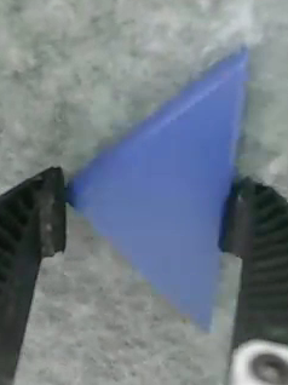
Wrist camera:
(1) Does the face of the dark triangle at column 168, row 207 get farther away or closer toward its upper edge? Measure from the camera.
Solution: Closer.
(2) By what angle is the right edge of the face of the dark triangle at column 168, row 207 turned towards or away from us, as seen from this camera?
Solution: 0°.
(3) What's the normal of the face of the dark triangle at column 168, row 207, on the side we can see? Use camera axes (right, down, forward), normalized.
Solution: (-0.04, 0.57, -0.82)
